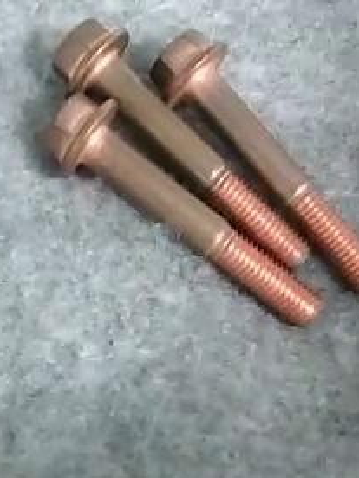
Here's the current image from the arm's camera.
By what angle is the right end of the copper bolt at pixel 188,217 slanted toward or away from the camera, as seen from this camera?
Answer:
1° away from the camera
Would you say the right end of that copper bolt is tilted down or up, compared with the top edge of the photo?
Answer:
down
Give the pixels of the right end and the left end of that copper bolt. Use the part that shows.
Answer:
316,316 and 56,115
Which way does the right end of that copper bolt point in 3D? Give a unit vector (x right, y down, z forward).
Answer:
[0.80, 0.60, 0.03]
